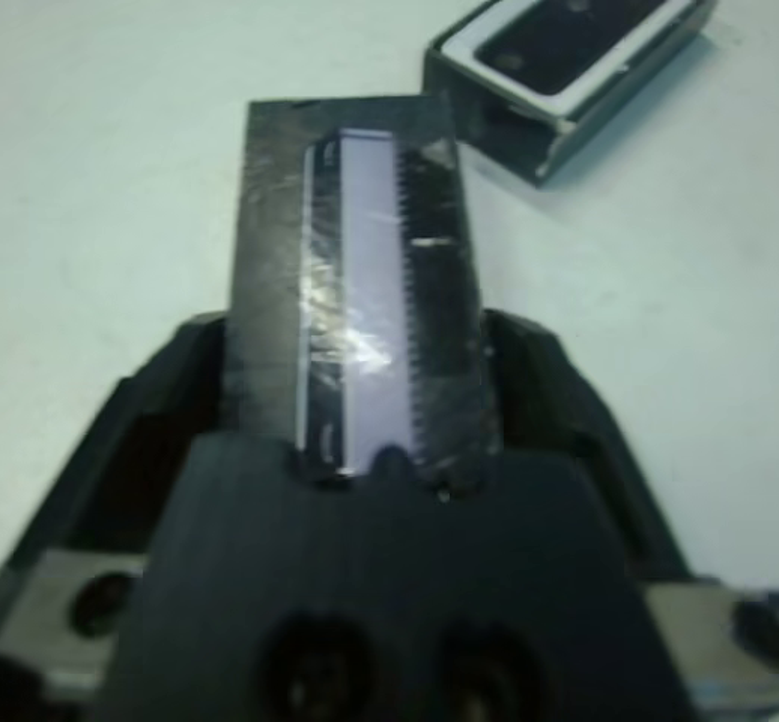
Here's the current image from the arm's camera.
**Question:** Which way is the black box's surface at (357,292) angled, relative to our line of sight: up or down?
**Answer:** Up.

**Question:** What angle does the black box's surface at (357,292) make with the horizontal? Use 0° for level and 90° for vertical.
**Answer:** 2 degrees.

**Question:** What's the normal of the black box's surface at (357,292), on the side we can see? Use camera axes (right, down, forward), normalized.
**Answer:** x=0.04, y=-0.34, z=-0.94

